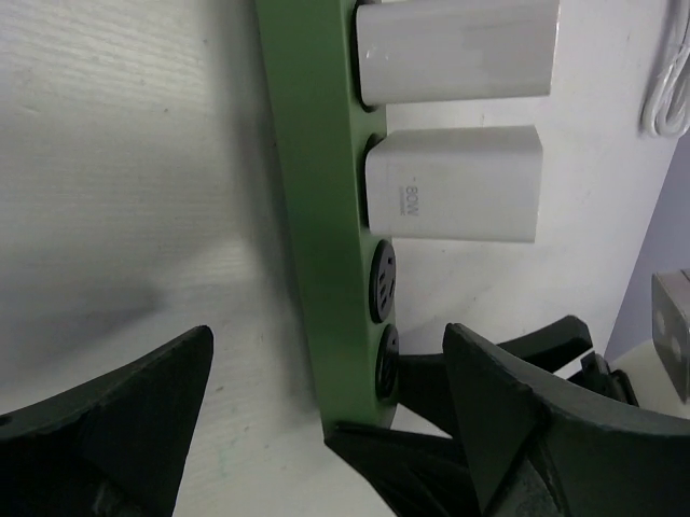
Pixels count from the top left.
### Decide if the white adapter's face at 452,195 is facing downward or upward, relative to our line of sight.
Downward

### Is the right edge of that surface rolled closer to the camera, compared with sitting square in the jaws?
Yep

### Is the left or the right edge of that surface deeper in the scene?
The left edge

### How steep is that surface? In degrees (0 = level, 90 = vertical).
63°

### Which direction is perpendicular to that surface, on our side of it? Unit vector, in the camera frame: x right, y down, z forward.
(-0.40, 0.38, -0.83)

